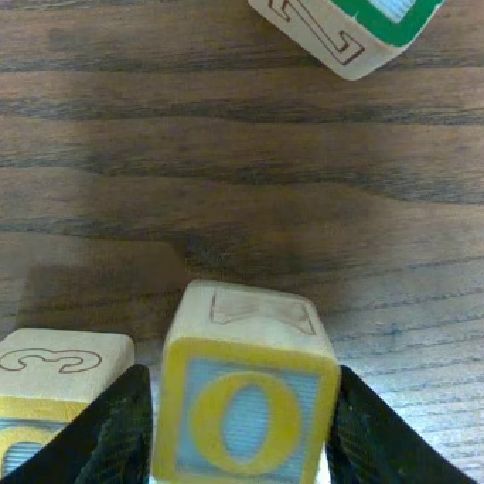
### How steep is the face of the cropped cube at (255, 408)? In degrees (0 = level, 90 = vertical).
5 deg

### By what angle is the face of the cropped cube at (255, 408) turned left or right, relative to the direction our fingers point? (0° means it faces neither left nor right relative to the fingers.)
left by 1 deg

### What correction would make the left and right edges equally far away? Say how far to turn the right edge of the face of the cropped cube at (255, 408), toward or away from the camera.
turn it toward the camera by 2 deg

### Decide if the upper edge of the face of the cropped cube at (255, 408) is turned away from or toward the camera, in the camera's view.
toward the camera

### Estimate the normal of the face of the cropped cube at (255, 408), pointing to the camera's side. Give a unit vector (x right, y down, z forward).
x=0.01, y=0.11, z=-0.99

